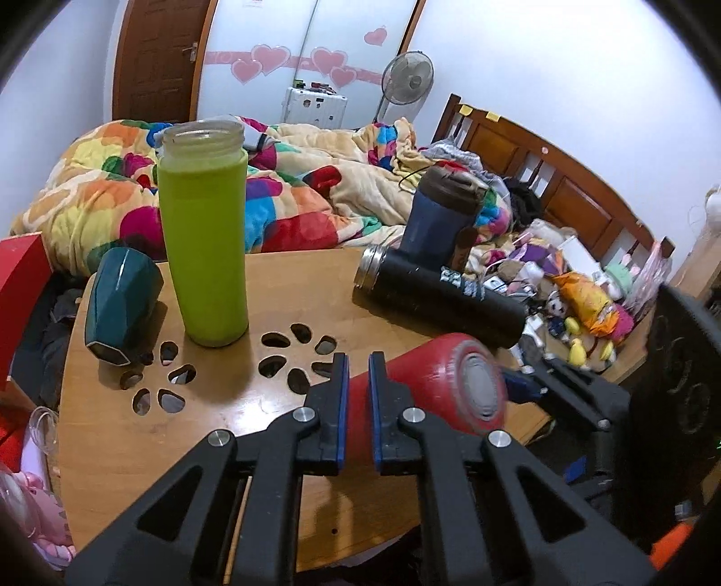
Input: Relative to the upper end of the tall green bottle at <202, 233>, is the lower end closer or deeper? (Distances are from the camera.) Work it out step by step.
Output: Ends: lower <222, 346>; upper <200, 120>
Axis, upper to lower (right, down, forward): [-0.23, 0.73, 0.64]
Result: deeper
